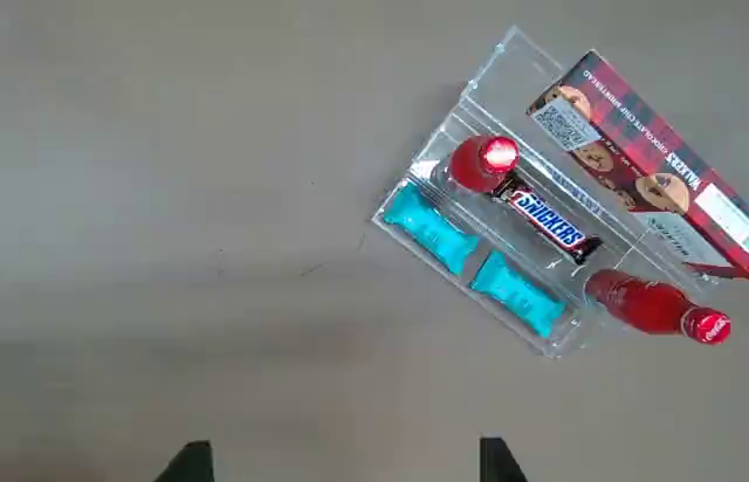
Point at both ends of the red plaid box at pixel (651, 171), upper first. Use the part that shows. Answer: (563, 75) and (748, 276)
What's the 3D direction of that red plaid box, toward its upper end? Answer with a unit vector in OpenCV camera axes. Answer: [-0.72, -0.69, -0.04]
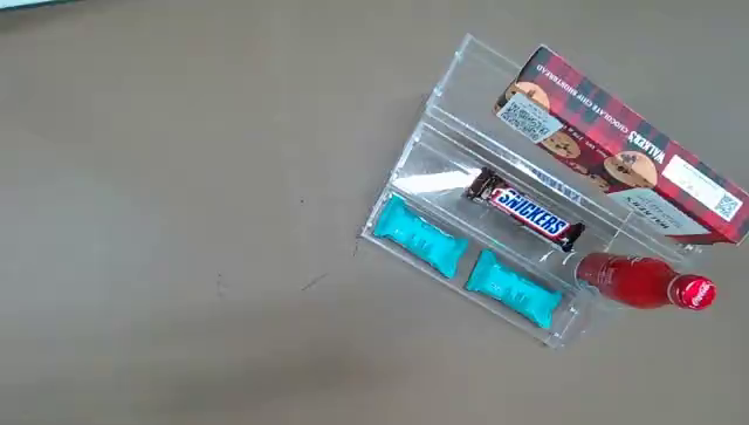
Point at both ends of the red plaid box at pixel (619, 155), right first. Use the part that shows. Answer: (740, 241) and (512, 80)
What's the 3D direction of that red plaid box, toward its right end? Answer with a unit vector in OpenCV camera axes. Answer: [0.82, 0.57, -0.09]
